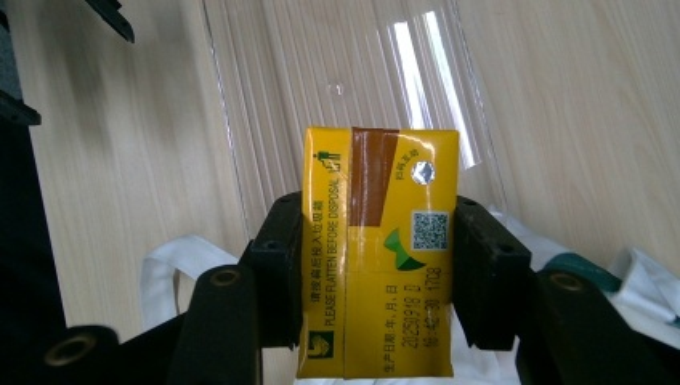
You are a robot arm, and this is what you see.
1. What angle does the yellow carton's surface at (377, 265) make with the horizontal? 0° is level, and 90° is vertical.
4°.
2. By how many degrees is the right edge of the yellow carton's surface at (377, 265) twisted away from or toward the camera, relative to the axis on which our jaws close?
1° away.
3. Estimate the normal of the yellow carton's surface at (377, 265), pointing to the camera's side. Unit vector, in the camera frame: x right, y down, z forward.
(0.03, 0.00, -1.00)
